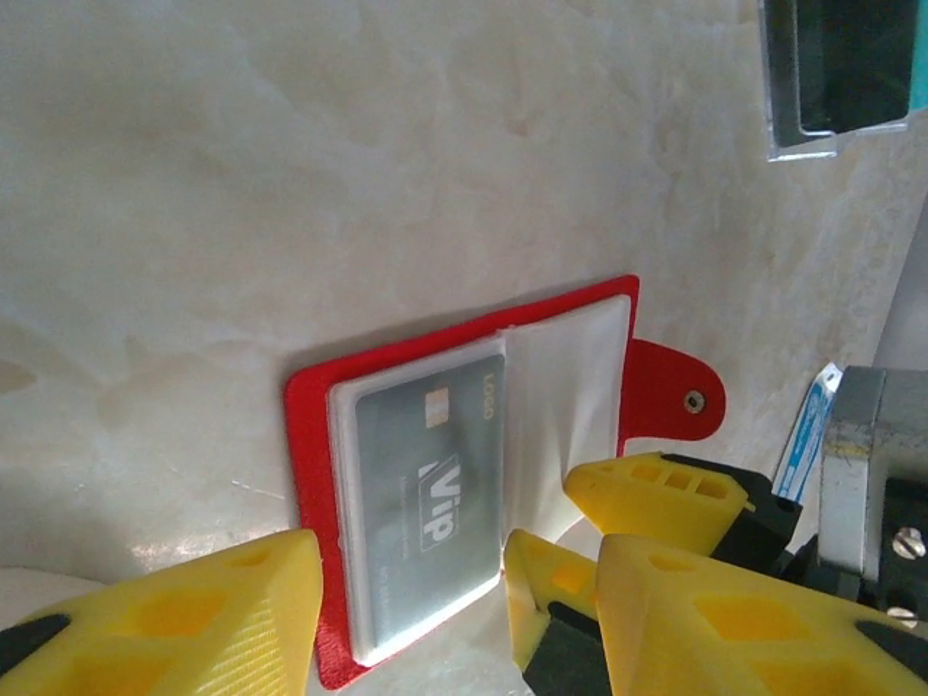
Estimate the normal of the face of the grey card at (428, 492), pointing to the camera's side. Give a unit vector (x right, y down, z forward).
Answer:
[0.63, 0.23, -0.74]
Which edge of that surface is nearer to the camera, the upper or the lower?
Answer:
the upper edge
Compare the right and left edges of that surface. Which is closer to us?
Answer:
the left edge
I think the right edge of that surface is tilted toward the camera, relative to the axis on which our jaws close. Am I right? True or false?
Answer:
false
